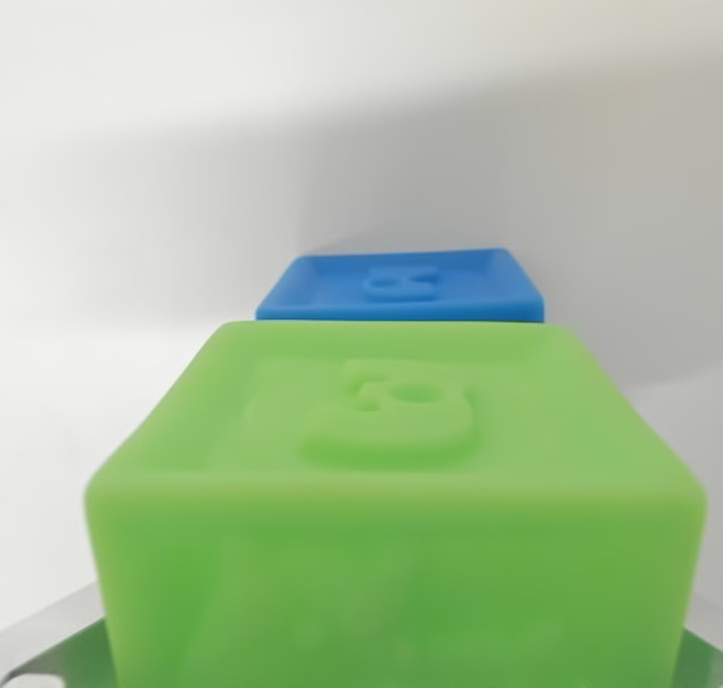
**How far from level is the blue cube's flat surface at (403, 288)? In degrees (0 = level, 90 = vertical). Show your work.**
Normal (right, down, forward): x=-0.06, y=-0.95, z=-0.31
Up: x=-0.07, y=0.28, z=-0.96
Result: 88°.

